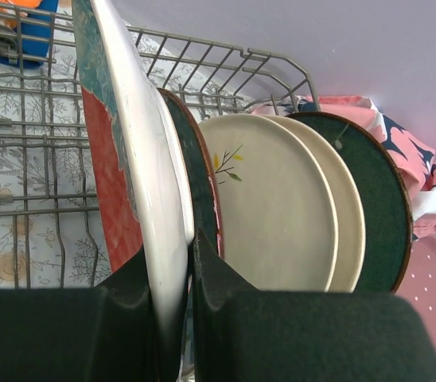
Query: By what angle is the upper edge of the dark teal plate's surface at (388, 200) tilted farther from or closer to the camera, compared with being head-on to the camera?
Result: 4 deg farther from the camera
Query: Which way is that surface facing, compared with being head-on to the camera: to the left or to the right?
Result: To the left
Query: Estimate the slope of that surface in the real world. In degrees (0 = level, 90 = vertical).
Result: 76 deg
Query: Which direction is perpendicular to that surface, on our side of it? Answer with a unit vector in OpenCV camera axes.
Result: x=-0.73, y=-0.08, z=-0.68
